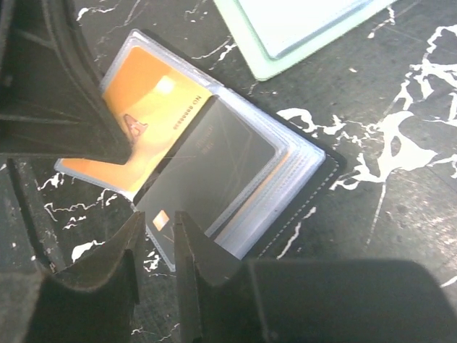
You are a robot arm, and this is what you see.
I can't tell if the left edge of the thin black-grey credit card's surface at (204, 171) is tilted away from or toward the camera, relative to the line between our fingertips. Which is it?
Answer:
Away
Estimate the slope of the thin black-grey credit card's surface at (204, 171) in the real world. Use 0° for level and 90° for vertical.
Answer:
9°
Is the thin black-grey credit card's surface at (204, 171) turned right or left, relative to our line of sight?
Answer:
Left
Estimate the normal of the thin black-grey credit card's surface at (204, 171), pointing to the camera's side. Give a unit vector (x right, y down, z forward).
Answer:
[-0.44, -0.08, -0.89]
